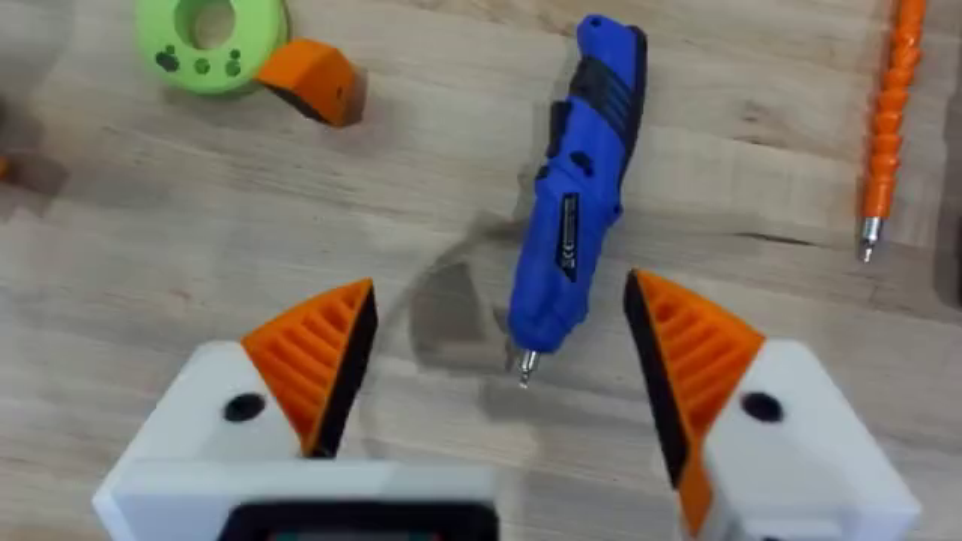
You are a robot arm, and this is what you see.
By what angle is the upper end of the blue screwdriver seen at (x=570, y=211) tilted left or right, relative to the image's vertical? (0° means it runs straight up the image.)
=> right by 16 degrees
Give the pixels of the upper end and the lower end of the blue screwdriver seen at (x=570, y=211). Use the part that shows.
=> (x=623, y=20) and (x=521, y=386)
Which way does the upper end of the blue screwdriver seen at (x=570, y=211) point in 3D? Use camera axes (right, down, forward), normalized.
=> (0.27, -0.96, 0.00)
